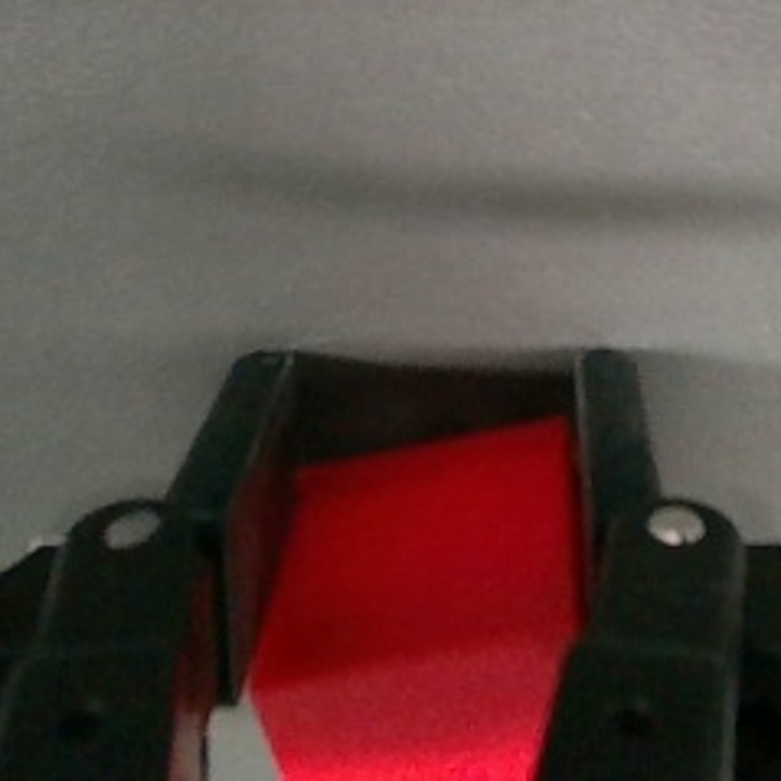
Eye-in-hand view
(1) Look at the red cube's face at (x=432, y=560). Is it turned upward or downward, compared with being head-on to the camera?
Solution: up
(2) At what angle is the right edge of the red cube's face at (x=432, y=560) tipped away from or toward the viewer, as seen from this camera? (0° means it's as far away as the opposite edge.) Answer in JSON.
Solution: {"direction": "toward", "degrees": 14}
